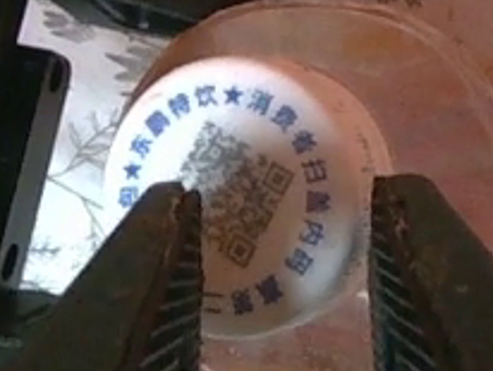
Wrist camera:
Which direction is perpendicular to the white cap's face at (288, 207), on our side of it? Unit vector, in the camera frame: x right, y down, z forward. (-0.12, 0.10, -0.99)
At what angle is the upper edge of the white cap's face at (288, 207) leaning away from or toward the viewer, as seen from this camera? 7 degrees toward
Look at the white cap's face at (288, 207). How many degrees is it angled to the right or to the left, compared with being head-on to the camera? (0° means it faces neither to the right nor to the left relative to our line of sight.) 5 degrees left
